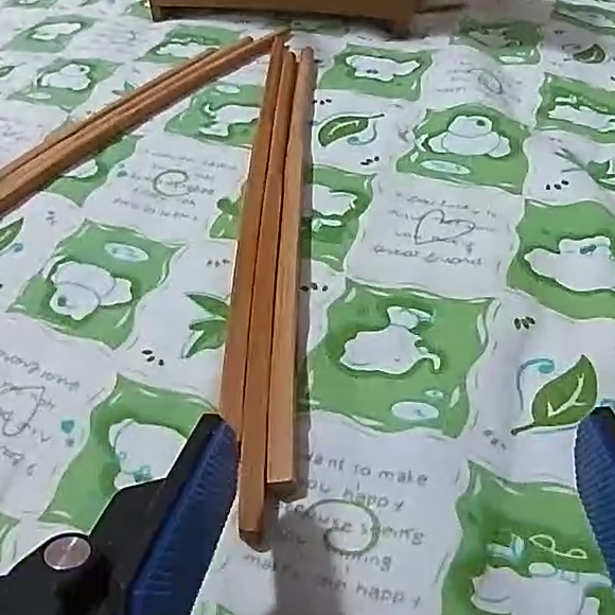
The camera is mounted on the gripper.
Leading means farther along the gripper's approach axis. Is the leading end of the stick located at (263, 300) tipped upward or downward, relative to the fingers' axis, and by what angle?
30° up.
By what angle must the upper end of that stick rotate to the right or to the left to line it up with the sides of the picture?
Turn it 4° left.
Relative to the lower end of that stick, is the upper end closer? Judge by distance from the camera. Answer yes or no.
No.
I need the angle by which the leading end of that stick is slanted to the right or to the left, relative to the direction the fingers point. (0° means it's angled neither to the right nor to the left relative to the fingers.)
6° left.
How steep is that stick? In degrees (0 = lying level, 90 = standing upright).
0°.
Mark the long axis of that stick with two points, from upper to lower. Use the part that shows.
(289, 53) and (252, 547)
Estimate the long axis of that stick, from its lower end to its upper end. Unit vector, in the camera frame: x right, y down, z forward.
(0.01, -0.76, 0.65)
